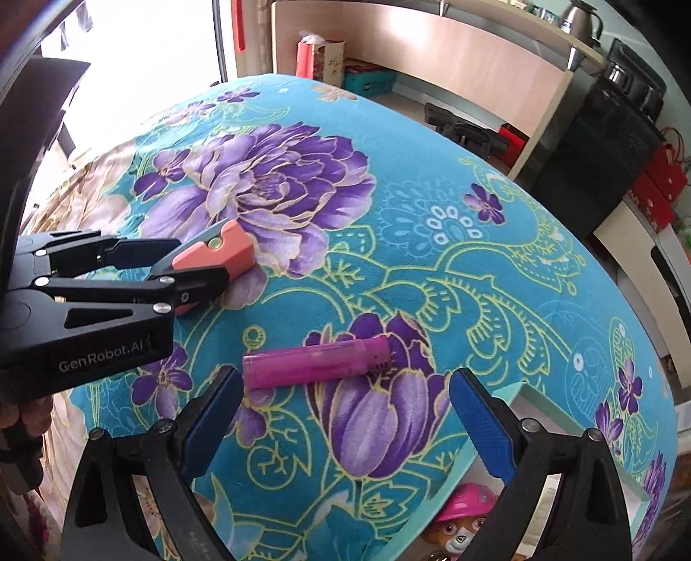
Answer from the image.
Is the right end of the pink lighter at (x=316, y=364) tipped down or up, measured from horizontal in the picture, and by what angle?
Up by 9 degrees.
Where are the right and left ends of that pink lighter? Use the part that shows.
(x=390, y=351) and (x=242, y=374)
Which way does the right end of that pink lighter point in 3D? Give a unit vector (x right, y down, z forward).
x=0.98, y=-0.14, z=0.13
